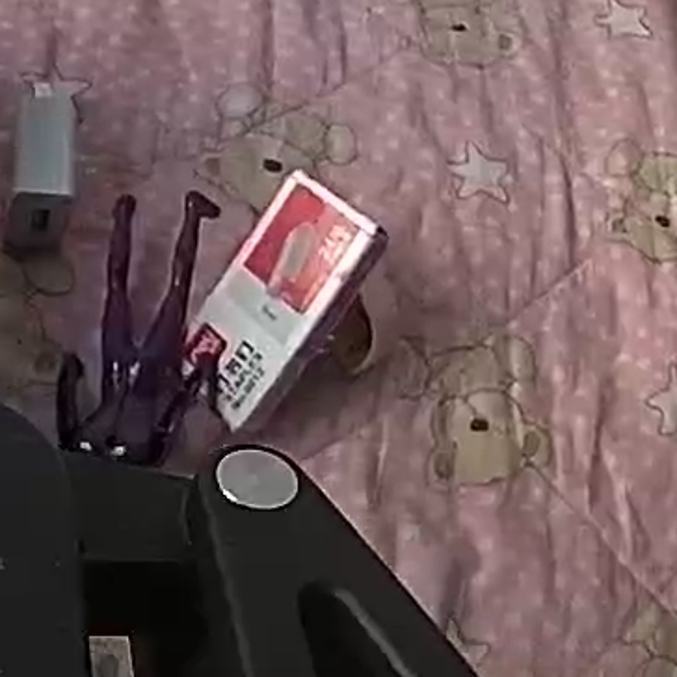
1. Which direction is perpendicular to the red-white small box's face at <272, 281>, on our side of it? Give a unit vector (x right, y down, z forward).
[-0.40, -0.09, -0.91]
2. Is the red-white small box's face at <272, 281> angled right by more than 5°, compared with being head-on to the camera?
No.
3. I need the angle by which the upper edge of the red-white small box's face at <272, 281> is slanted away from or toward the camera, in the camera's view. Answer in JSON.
{"direction": "away", "degrees": 8}
